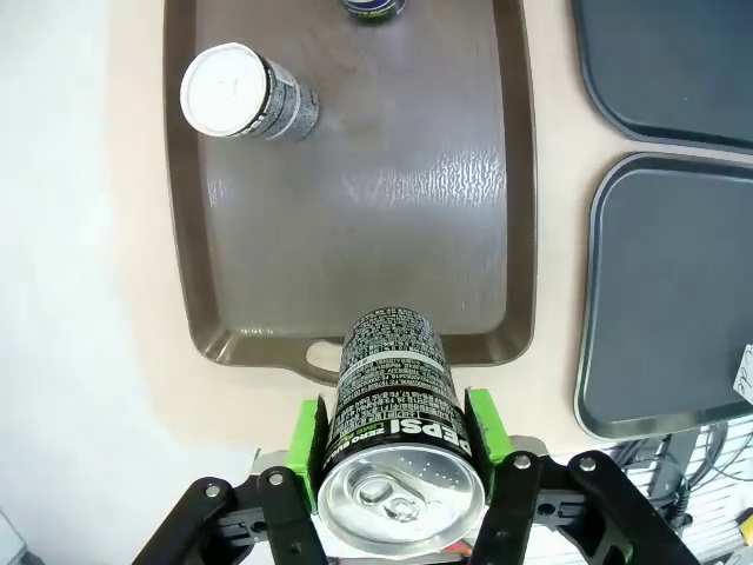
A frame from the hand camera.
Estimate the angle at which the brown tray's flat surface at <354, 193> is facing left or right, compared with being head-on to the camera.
left by 9 degrees
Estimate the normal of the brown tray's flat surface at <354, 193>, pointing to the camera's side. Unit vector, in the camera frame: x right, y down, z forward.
[-0.11, 0.26, -0.96]
